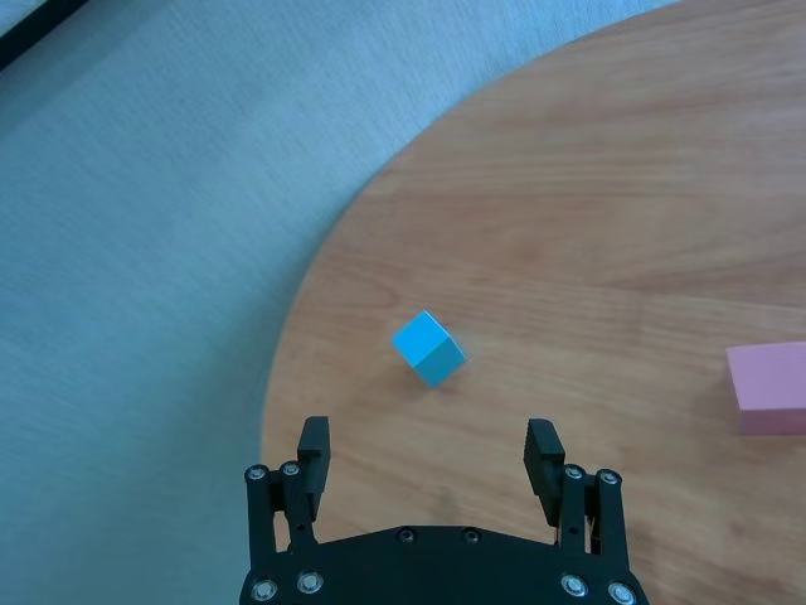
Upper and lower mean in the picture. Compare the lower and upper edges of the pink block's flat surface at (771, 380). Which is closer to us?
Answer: Lower
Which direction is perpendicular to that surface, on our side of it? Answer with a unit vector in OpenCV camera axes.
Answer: x=-0.45, y=-0.54, z=-0.71
